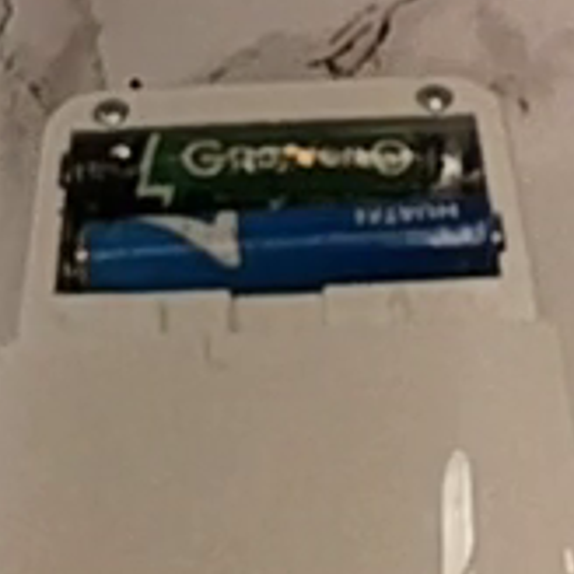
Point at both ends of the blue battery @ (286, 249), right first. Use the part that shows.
(502, 236) and (70, 260)
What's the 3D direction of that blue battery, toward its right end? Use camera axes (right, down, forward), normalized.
[1.00, -0.05, -0.01]
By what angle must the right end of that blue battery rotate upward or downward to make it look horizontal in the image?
Turn it down by 3 degrees.
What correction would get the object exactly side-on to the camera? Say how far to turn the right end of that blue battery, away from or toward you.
Turn it away from me by 1 degree.
